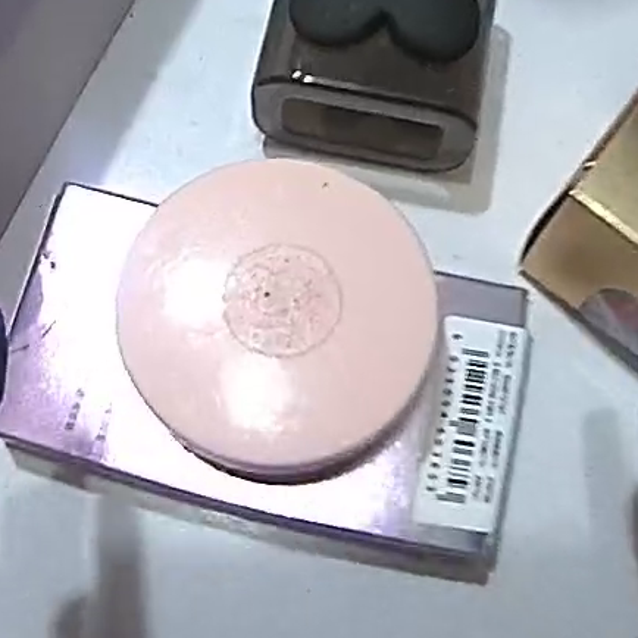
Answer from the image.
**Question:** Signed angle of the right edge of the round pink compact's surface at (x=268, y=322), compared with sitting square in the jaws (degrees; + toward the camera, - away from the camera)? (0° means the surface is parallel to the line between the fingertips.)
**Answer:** -2

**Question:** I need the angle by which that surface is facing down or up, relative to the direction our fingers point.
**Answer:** Up by 45°.

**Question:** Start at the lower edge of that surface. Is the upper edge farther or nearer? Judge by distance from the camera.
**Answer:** Farther.

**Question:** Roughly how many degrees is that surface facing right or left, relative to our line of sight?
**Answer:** 0°.

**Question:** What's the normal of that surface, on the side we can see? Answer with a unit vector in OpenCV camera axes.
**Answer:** [0.05, -0.21, -0.98]

